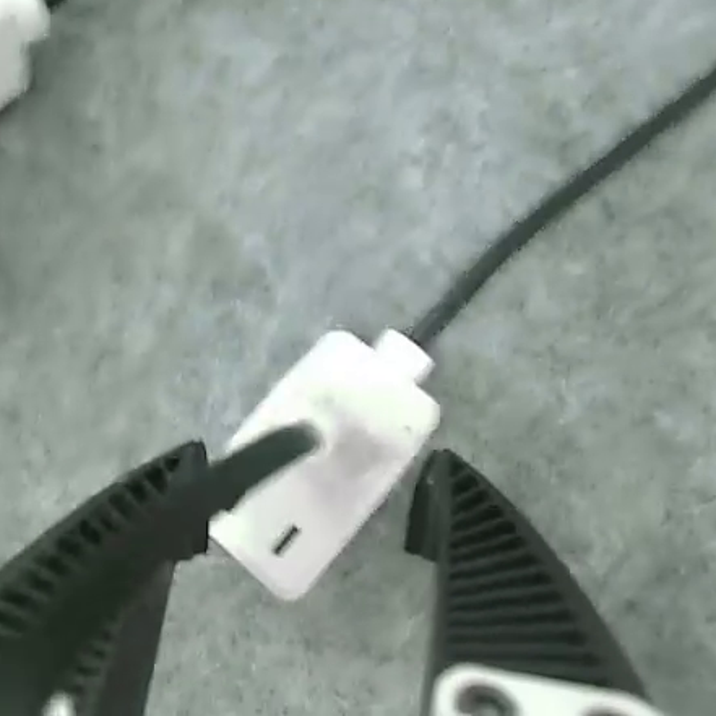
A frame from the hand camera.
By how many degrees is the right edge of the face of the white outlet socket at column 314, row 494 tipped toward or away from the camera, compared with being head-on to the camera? away by 6°
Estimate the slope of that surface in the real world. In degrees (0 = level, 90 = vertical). 1°
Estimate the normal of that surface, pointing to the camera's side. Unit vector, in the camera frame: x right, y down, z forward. (0.17, 0.01, -0.99)
